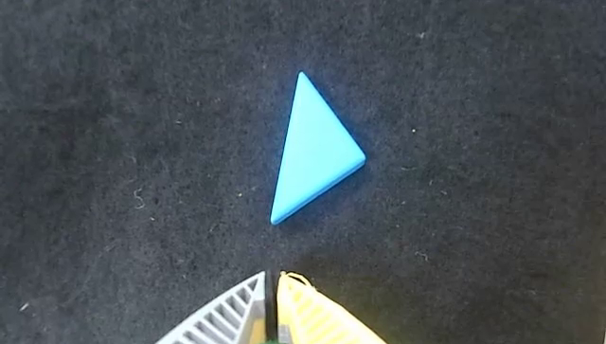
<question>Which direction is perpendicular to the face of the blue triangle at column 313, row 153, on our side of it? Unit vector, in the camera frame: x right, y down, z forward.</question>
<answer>x=-0.07, y=-0.20, z=-0.98</answer>
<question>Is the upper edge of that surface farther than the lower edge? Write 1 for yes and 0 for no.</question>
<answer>1</answer>
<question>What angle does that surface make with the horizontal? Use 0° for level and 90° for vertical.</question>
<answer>1 degree</answer>
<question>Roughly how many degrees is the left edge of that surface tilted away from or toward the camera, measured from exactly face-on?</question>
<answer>away from the camera by 3 degrees</answer>
